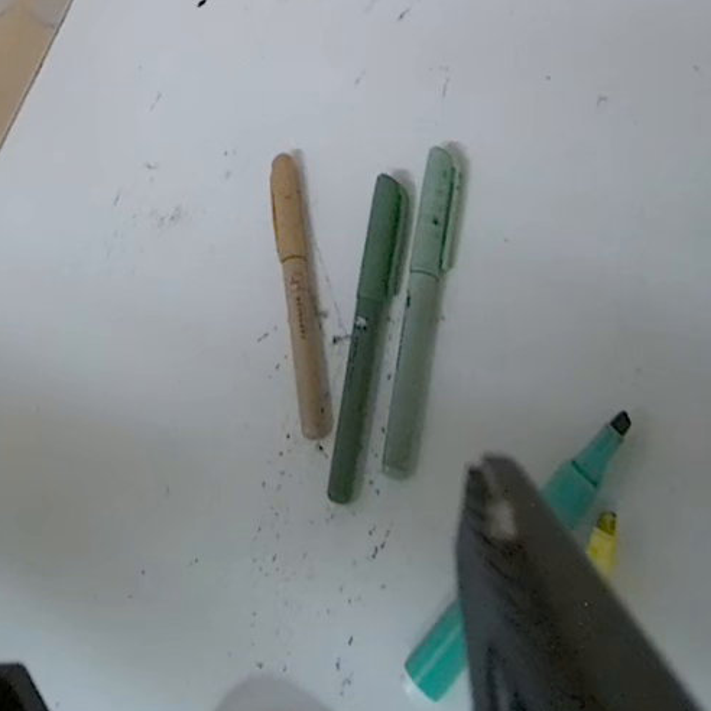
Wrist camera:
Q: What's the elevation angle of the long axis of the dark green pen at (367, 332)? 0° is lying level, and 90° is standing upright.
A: 2 degrees
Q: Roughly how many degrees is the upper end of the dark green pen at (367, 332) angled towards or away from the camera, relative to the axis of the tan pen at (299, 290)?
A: 13 degrees towards the camera
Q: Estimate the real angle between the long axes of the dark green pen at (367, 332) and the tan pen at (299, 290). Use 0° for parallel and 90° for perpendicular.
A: 25 degrees
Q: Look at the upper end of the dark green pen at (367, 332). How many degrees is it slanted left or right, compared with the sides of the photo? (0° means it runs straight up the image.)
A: 10 degrees right
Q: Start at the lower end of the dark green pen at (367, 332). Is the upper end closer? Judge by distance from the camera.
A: No
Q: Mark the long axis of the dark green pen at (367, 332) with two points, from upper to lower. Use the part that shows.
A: (394, 175) and (339, 503)
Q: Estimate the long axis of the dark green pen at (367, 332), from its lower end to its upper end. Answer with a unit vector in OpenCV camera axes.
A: (0.21, -0.96, 0.16)
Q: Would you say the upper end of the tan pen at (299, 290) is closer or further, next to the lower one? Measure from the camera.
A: Further
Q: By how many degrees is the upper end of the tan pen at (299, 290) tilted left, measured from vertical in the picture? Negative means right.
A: 8
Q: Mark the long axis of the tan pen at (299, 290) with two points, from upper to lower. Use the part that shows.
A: (280, 154) and (320, 438)
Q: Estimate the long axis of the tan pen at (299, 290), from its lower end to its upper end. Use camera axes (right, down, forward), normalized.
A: (-0.15, -0.91, 0.38)
